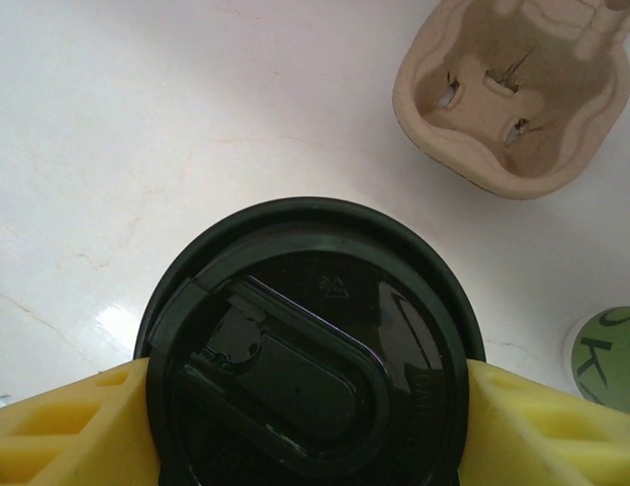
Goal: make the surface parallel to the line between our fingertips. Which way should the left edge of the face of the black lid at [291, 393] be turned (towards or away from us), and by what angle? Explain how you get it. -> Normal (right, down, forward): x=0.03, y=-0.12, z=-0.99
Line between the fingertips: x=1.00, y=0.01, z=0.02
Result: 0 degrees
